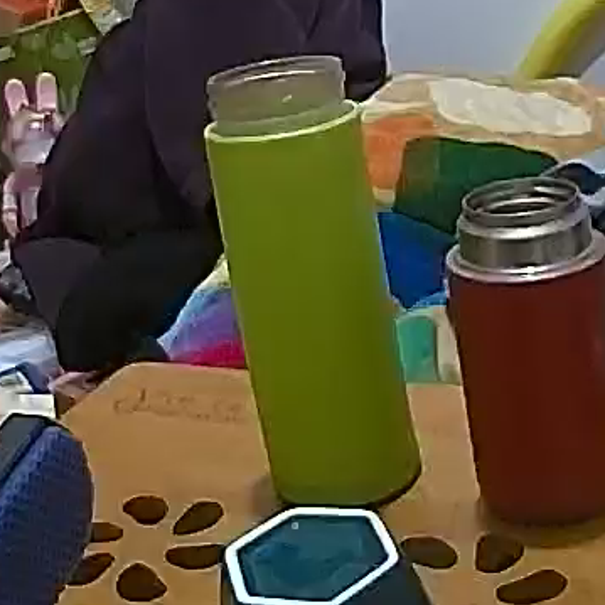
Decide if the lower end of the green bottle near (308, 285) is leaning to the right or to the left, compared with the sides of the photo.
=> To the right
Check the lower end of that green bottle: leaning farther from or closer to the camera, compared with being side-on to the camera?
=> Farther from the camera
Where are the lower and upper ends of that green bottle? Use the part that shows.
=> (355, 507) and (269, 62)
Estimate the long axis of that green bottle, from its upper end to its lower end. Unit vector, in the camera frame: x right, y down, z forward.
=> [0.18, 0.91, 0.36]
